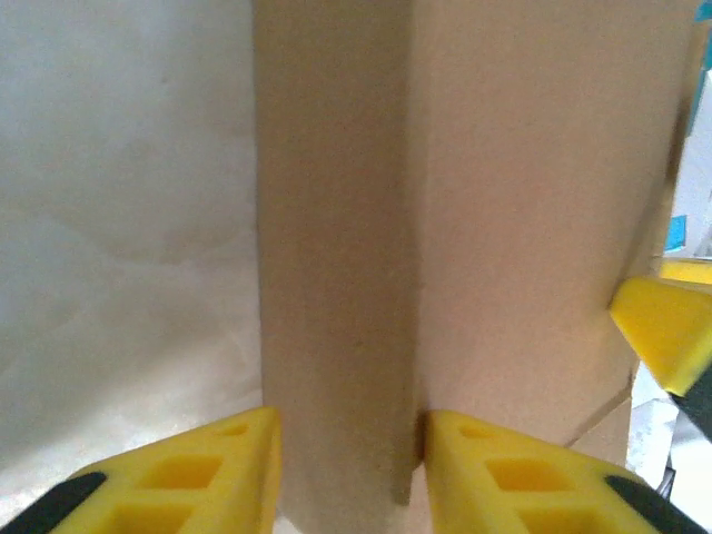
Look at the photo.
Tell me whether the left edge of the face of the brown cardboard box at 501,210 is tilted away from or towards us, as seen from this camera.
Towards

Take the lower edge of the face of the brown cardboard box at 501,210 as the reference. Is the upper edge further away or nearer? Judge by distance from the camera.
Nearer

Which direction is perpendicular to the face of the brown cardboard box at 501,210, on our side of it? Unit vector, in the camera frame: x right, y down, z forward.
(0.65, 0.18, -0.73)

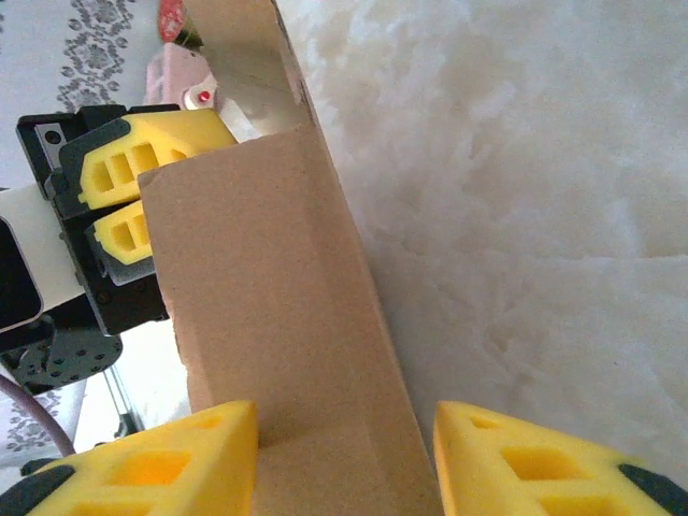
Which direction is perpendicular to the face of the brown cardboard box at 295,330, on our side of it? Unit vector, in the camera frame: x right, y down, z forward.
(-0.10, -0.19, -0.98)

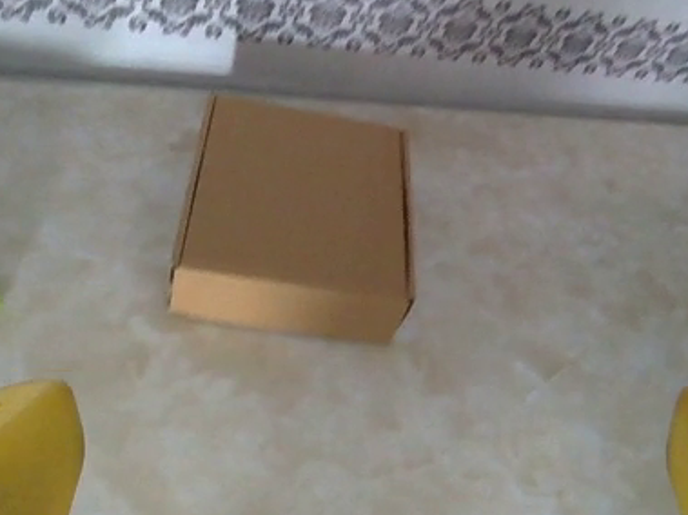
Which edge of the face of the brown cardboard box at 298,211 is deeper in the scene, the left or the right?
Right

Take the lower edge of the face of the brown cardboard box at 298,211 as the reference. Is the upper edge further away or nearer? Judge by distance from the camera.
Further away

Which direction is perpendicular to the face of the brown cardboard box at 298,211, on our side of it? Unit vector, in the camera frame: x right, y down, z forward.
(0.23, -0.54, -0.81)

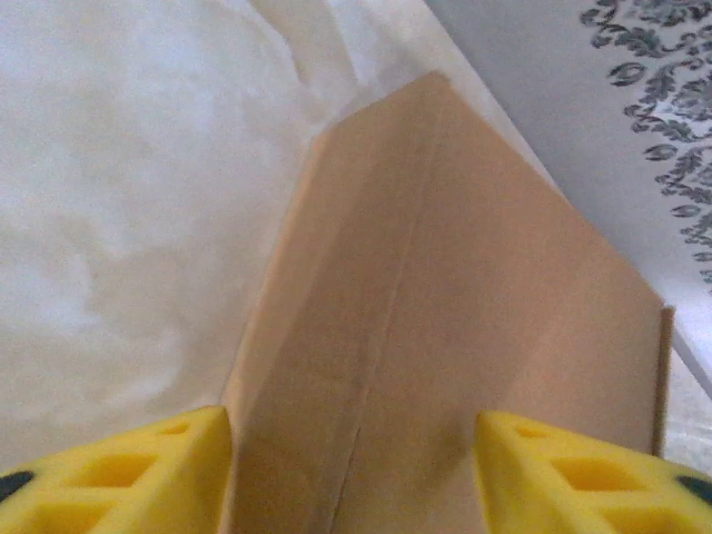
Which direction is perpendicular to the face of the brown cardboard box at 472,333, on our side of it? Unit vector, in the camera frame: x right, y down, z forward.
(0.62, -0.07, -0.78)

